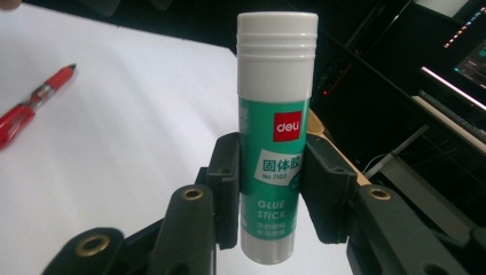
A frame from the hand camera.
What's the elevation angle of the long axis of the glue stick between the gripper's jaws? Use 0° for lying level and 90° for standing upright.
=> 57°
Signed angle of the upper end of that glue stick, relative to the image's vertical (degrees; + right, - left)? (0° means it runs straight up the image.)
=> 2
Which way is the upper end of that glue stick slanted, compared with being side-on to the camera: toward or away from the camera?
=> Toward
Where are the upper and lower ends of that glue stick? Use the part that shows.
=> 275,12 and 267,264
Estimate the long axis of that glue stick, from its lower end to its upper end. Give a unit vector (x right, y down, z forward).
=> (-0.01, -0.93, -0.37)
